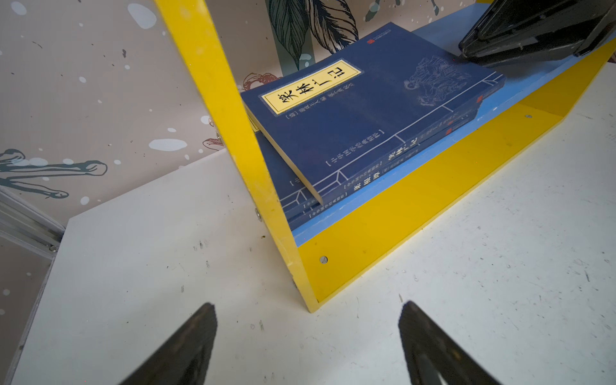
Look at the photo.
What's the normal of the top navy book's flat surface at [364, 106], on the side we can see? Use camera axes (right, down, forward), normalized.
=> x=-0.09, y=-0.53, z=-0.84
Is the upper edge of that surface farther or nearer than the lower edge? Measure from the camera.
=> farther
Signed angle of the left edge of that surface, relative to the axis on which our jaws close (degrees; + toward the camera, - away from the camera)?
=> -6
